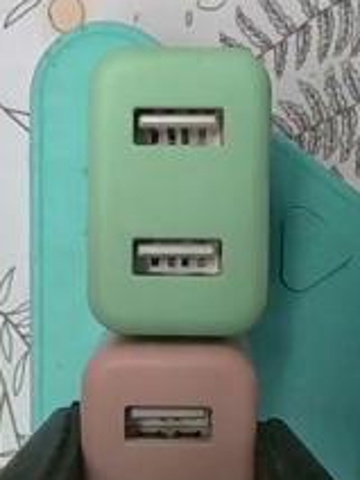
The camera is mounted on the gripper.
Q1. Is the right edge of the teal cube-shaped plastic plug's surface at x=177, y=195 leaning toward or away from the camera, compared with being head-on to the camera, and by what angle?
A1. toward by 1 degree

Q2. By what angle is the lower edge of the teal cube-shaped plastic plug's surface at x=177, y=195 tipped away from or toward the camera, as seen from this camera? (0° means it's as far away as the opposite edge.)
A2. toward by 5 degrees

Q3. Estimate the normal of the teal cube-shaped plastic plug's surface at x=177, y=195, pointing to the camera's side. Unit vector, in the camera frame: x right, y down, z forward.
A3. [-0.01, -0.03, -1.00]

